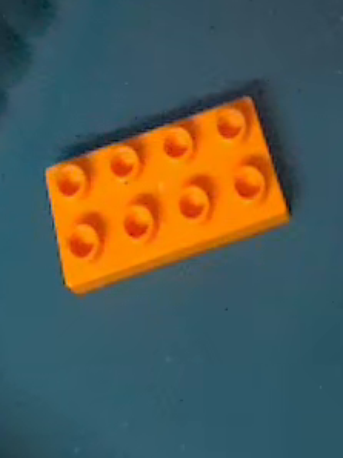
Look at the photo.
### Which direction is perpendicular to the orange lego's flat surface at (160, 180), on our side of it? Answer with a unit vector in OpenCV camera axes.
(-0.21, -0.20, -0.96)

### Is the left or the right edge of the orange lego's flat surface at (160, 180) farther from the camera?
left

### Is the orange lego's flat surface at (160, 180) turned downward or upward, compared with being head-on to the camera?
up

